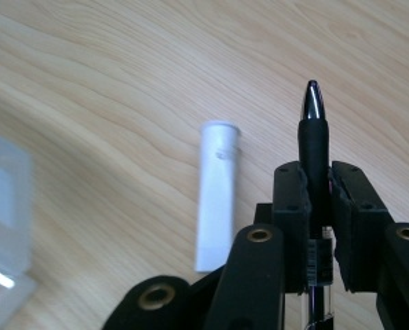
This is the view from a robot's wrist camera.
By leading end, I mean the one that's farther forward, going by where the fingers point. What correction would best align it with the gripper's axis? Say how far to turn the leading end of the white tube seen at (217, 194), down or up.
turn it down by 52 deg

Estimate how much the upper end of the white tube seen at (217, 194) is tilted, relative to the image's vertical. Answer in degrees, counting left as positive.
-3

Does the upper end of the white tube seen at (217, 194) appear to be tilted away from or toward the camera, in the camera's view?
away

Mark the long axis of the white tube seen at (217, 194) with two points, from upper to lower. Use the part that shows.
(221, 121) and (213, 271)

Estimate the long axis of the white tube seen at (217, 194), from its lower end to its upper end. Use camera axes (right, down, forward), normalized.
(0.07, -0.93, 0.35)

